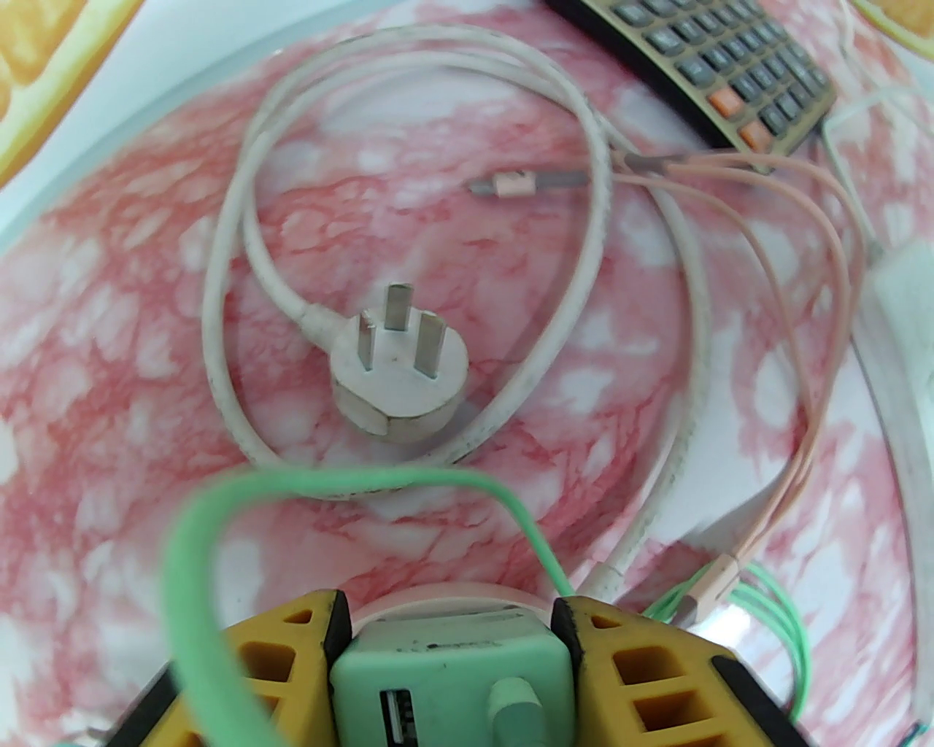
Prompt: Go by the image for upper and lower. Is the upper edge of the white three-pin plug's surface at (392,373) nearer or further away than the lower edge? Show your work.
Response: Normal (right, down, forward): x=0.18, y=-0.49, z=-0.85
Result: Further away.

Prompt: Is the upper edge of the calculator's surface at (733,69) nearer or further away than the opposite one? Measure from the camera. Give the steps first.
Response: Normal (right, down, forward): x=0.13, y=-0.09, z=-0.99
Result: Further away.

